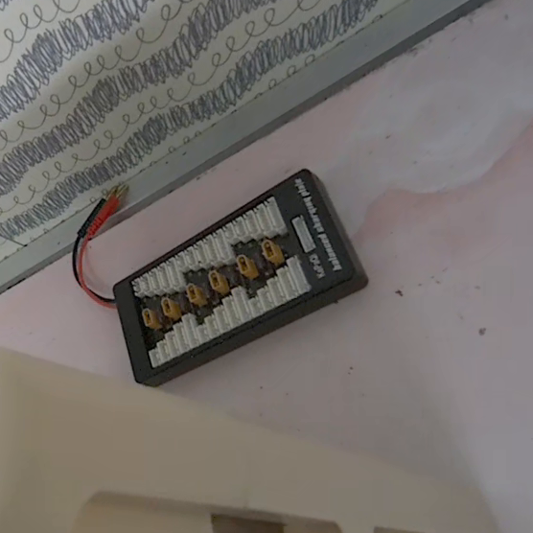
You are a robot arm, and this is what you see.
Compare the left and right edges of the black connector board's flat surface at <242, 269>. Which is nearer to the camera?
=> Right.
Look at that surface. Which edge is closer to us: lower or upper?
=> Lower.
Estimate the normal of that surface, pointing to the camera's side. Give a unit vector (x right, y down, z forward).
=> x=-0.44, y=-0.23, z=-0.87
